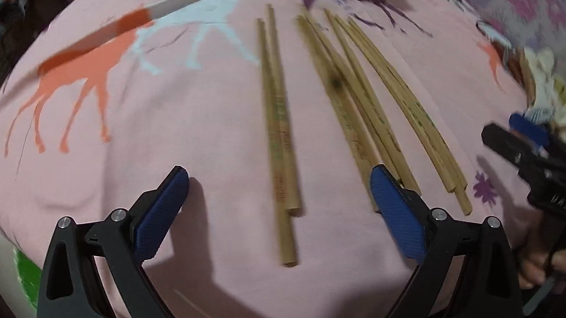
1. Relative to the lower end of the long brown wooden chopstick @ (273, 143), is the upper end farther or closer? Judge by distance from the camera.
farther
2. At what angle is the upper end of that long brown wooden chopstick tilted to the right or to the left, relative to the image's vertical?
6 degrees left
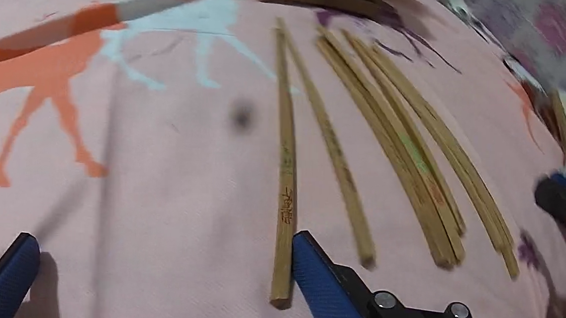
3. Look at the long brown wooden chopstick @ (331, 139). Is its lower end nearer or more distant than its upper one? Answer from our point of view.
nearer
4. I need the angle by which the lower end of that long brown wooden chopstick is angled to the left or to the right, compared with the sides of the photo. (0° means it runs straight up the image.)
21 degrees right
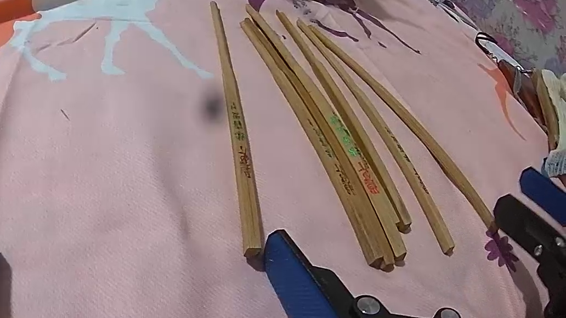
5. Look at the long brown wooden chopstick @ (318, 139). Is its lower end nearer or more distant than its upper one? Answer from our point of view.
nearer
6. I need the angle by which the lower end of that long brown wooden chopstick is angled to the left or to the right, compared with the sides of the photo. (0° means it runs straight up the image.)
29 degrees right
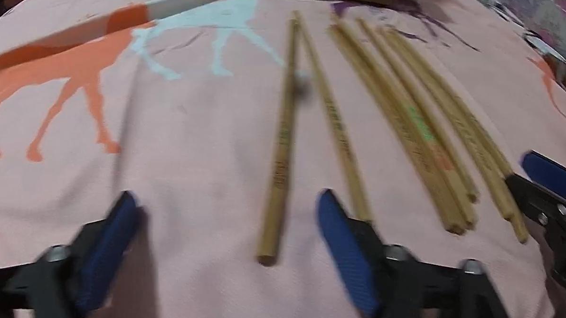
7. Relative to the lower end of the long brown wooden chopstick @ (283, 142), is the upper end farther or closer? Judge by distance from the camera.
farther
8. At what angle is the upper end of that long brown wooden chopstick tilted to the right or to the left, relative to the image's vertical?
6 degrees right
